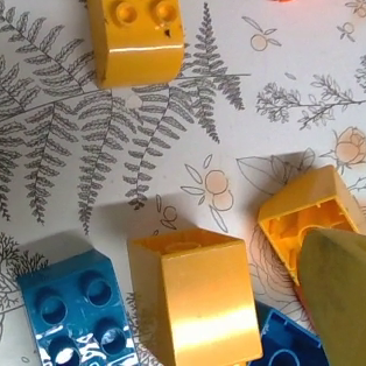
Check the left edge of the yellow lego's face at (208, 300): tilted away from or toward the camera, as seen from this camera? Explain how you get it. Normal (right, down, forward): (0.42, 0.02, -0.91)
Result: Toward the camera.
